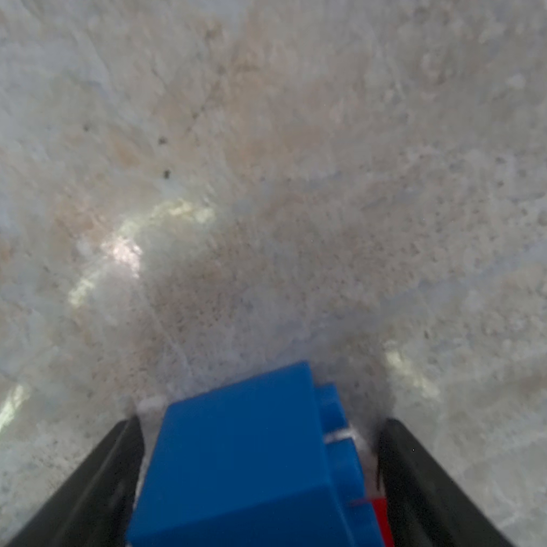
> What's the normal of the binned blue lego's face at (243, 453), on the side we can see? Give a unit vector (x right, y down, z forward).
(-0.31, -0.87, -0.39)
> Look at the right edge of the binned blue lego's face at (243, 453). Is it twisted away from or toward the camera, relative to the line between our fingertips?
toward the camera
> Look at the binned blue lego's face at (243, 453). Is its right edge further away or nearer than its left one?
nearer
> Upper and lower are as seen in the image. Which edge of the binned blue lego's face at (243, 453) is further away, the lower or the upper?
the upper edge
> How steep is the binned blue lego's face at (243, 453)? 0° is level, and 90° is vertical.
89°
